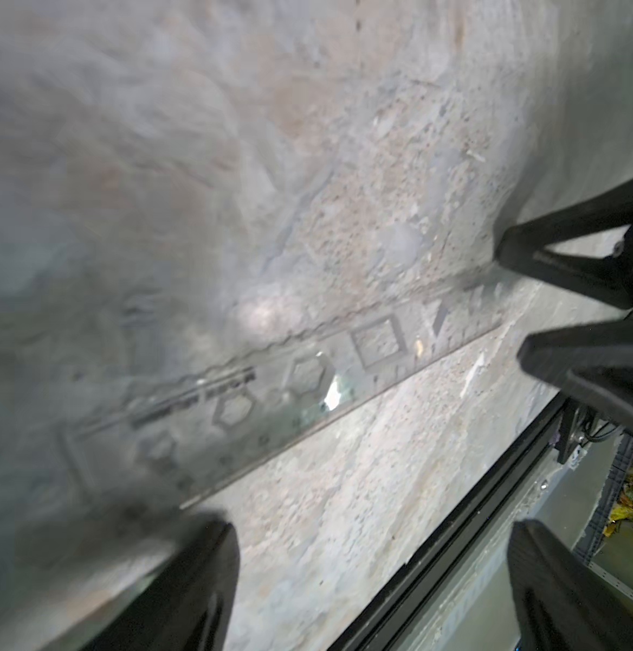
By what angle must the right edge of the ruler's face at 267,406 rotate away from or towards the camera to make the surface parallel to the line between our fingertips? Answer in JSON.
{"turn": "towards", "degrees": 42}
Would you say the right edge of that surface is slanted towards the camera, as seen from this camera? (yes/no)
No
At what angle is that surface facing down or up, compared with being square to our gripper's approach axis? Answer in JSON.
{"direction": "none", "degrees": 0}
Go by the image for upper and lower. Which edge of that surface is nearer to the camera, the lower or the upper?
The upper edge
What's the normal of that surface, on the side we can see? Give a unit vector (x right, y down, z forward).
[0.57, 0.32, -0.76]
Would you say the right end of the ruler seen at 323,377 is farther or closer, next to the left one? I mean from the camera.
Farther
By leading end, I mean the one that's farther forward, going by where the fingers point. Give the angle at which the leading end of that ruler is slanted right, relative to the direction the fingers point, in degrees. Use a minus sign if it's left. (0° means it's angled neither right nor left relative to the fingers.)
48
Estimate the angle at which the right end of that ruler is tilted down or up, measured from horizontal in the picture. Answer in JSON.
{"direction": "up", "degrees": 27}
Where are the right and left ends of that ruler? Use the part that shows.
519,278 and 81,500
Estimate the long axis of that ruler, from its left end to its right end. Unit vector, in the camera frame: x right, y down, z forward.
[0.82, -0.31, 0.48]
